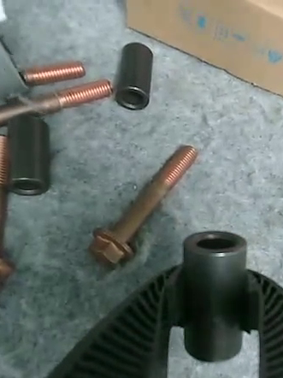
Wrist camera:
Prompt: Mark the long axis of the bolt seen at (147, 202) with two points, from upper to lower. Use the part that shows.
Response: (192, 146) and (99, 262)

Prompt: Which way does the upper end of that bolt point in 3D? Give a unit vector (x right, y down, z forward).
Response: [0.55, -0.69, 0.47]

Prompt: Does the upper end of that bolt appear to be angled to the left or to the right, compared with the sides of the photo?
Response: to the right

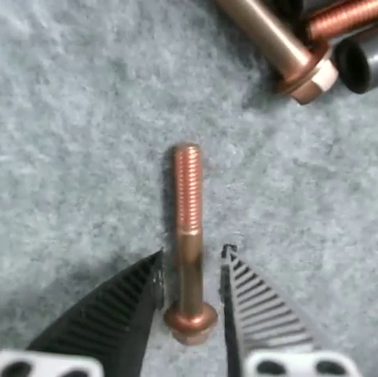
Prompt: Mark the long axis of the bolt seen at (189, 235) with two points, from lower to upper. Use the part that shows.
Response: (191, 334) and (187, 144)

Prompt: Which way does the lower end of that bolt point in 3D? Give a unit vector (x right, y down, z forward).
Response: [0.02, 0.96, 0.27]

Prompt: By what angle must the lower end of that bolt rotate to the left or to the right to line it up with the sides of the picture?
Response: turn it to the left by 1 degree

